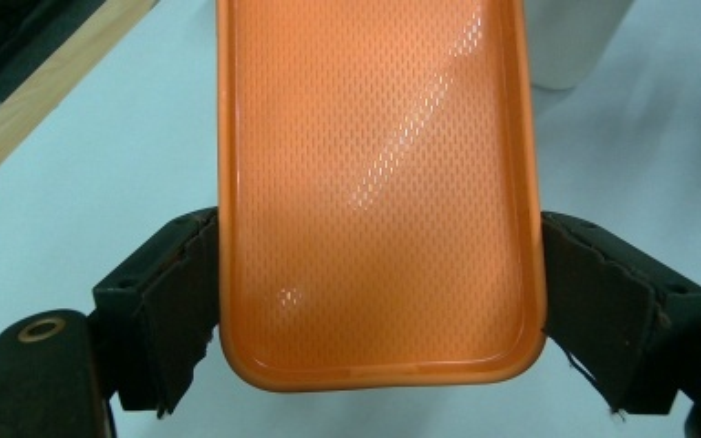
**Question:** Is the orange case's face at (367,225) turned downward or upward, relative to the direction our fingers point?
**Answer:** upward

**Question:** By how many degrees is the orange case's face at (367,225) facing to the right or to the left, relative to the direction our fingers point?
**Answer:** 0 degrees

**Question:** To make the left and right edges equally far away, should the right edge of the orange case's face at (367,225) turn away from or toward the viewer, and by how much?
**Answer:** turn it 4 degrees toward the viewer

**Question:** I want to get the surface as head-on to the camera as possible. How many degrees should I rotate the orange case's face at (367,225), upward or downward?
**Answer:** turn it 6 degrees downward

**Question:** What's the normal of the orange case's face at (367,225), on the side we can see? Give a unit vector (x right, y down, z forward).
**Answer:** (0.03, -0.13, -0.99)

